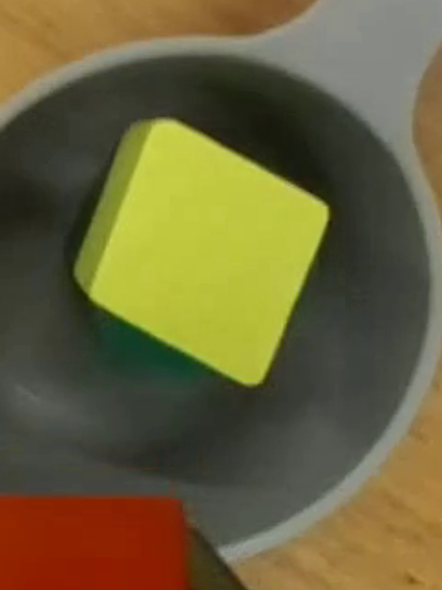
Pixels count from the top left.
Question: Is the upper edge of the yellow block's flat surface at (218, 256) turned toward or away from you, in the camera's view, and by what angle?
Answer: 2° toward me

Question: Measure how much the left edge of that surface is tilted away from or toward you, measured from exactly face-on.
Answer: 5° away from me

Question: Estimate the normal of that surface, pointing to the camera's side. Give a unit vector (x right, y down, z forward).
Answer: x=-0.08, y=0.07, z=-0.99

